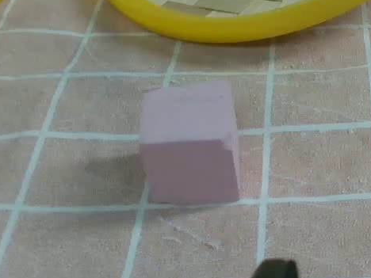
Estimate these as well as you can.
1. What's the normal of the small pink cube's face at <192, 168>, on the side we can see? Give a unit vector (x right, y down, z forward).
[-0.09, 0.67, -0.73]
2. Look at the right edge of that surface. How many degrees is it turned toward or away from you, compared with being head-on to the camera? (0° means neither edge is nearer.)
6 deg toward
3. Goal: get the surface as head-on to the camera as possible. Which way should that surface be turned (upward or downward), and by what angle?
Turn it 45 deg up
